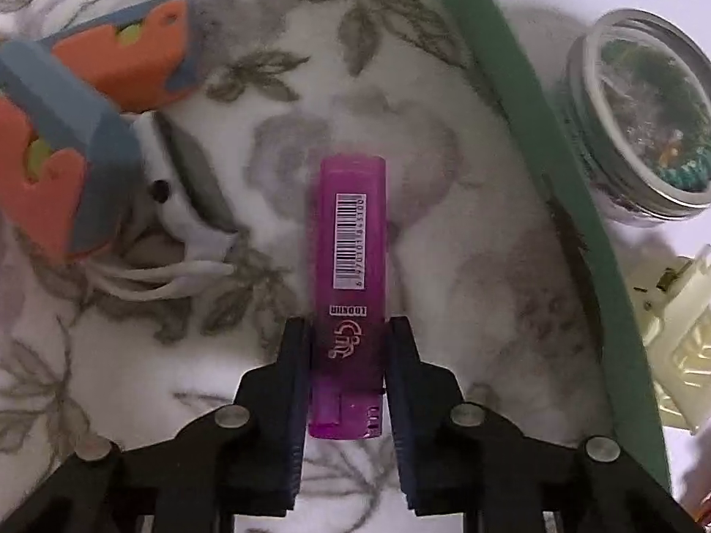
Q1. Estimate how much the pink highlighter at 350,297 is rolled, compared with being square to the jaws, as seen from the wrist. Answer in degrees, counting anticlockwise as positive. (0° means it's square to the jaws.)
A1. -2

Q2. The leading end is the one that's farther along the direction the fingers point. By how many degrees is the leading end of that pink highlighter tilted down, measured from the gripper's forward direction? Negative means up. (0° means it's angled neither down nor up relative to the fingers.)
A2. -65

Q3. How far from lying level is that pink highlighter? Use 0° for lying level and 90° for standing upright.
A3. 2 degrees

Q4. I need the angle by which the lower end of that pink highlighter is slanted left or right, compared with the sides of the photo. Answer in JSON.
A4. {"direction": "left", "degrees": 2}

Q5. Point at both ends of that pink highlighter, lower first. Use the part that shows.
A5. 345,440 and 354,154

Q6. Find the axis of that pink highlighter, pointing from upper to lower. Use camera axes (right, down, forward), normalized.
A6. [-0.03, 1.00, -0.06]

